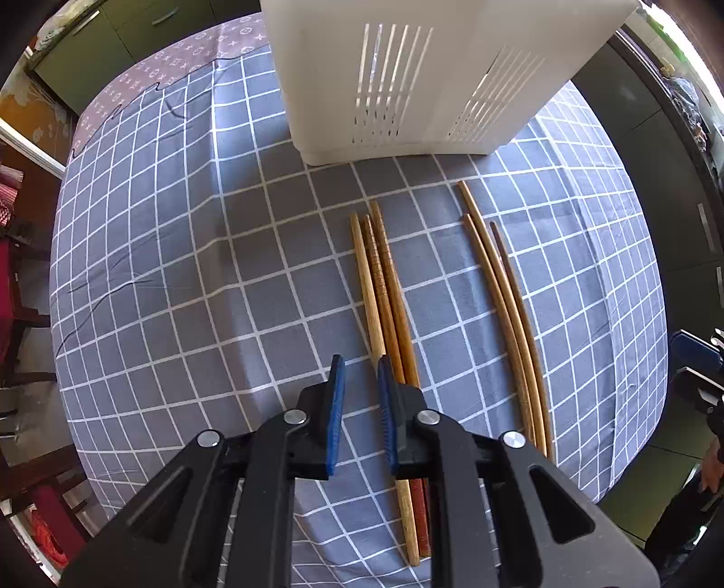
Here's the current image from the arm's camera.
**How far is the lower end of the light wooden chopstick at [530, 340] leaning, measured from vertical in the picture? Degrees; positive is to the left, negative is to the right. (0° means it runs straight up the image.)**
-14

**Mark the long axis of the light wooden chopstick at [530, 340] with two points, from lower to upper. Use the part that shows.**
[550, 461] and [490, 222]

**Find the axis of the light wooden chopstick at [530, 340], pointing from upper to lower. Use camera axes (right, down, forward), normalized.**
(0.33, 0.94, -0.09)

